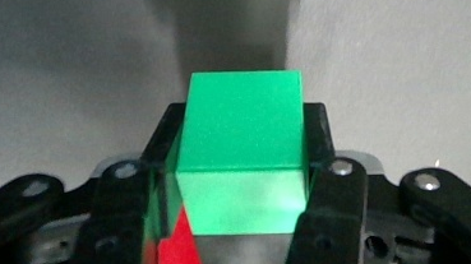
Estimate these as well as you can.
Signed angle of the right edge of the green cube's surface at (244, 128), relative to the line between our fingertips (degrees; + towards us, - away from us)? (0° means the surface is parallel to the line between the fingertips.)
0

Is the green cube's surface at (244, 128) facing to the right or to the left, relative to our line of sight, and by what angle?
4 degrees left

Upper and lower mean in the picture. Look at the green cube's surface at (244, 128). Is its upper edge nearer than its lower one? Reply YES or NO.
NO

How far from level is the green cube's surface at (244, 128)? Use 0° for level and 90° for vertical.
89 degrees

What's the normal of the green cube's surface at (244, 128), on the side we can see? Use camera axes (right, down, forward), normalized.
x=-0.07, y=-0.58, z=-0.81

